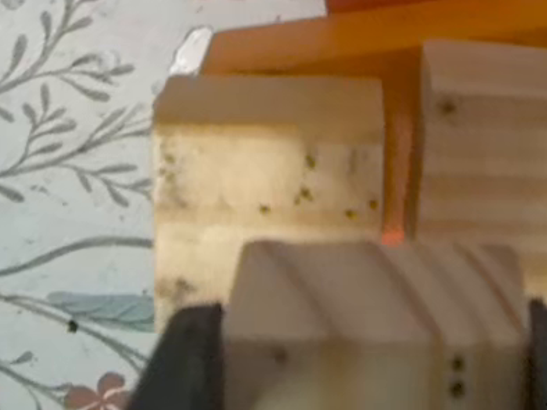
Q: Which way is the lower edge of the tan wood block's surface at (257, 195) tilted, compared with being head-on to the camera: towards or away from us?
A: away
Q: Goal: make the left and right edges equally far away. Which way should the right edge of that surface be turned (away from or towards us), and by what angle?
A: turn it 7 degrees away from us
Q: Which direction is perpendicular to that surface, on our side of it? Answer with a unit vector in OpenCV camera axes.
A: (-0.09, 0.54, -0.84)
